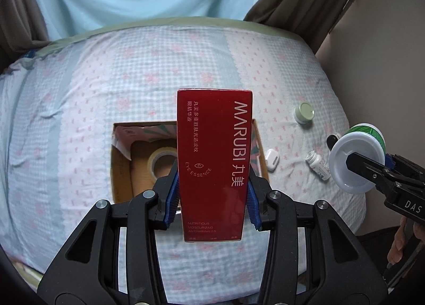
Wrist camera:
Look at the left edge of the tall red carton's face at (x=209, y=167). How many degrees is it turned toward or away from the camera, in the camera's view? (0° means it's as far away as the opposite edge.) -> Toward by 2°
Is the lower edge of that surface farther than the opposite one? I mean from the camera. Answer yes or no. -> Yes
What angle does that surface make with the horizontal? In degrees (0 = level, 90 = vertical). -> 28°
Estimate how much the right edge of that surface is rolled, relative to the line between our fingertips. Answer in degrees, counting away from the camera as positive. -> 2
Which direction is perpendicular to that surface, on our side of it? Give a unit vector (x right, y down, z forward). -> [0.05, 0.26, -0.96]
